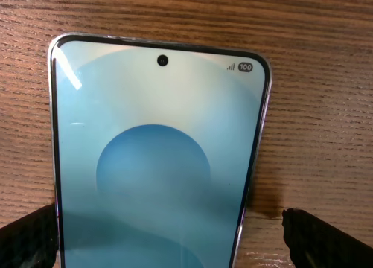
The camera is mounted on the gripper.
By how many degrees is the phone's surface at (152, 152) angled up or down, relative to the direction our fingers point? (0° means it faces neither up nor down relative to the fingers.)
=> Up by 11°.
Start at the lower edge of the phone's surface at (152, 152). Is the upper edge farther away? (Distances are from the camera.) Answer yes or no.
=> No.
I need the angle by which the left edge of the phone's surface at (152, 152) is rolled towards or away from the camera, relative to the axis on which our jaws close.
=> Towards by 4°.
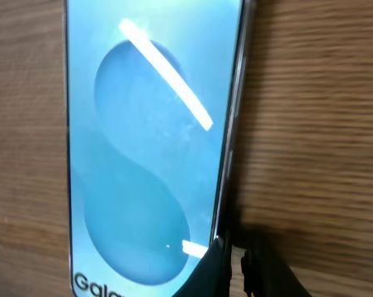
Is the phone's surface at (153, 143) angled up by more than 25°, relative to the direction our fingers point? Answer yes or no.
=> No.
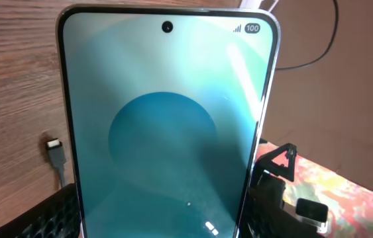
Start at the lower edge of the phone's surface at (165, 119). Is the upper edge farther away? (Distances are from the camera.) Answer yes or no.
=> No.
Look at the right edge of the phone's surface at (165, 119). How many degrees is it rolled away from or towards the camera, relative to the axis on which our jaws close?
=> 0°.
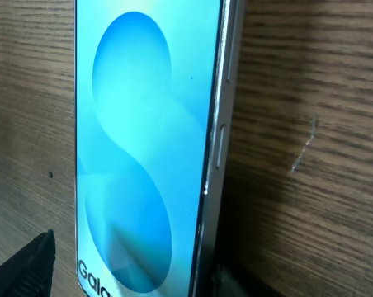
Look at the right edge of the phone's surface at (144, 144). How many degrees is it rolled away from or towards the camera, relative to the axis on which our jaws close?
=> Towards by 43°.
